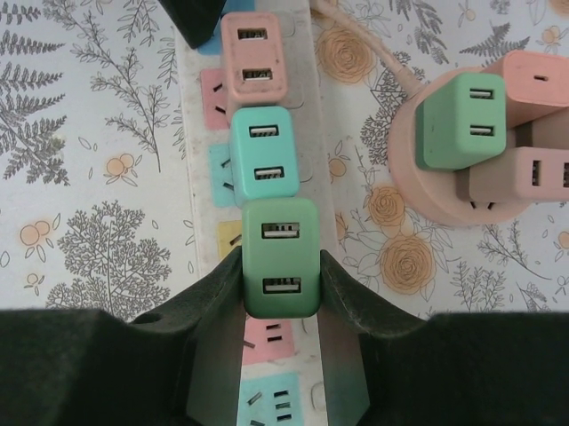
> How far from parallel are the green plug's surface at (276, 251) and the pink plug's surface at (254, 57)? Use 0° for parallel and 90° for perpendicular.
14°
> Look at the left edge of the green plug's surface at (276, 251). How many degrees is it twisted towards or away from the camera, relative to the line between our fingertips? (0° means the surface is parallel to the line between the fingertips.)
Away from the camera by 3°
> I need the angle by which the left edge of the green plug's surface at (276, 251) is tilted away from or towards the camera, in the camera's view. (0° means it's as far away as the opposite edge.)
Away from the camera by 5°
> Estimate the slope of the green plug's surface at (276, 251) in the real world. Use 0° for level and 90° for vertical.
14°
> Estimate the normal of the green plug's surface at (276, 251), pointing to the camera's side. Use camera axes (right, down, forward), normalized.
(-0.07, -0.10, -0.99)
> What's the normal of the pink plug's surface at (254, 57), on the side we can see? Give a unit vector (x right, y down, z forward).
(0.16, -0.04, -0.99)
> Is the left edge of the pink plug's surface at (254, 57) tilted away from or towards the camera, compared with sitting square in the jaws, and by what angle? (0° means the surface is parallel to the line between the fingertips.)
Towards the camera by 10°
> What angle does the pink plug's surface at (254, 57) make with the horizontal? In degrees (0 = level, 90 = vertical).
1°
